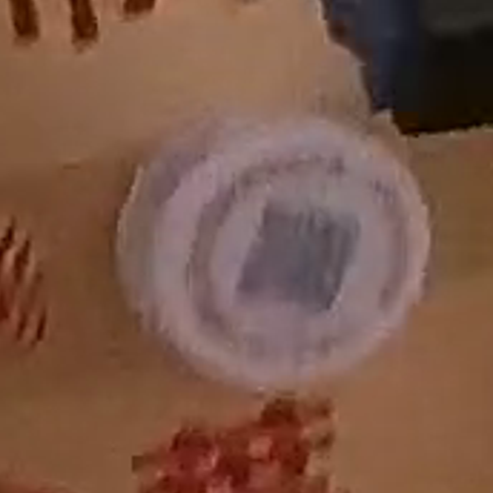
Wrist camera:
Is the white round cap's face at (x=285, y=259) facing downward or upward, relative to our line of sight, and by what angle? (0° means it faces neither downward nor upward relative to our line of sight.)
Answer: downward by 13°
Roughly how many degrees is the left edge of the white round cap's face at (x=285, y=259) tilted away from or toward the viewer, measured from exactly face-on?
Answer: toward the viewer by 19°
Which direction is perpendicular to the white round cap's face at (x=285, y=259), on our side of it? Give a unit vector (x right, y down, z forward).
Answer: [0.30, 0.20, -0.93]
